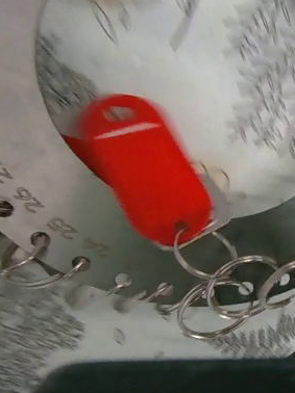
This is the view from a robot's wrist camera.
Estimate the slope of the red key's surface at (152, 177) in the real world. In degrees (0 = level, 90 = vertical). 24 degrees
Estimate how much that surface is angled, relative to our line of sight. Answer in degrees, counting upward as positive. 16
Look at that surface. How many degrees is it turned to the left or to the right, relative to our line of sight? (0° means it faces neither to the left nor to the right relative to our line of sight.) left by 6 degrees
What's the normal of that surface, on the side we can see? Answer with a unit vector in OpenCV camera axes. [-0.12, -0.24, -0.96]
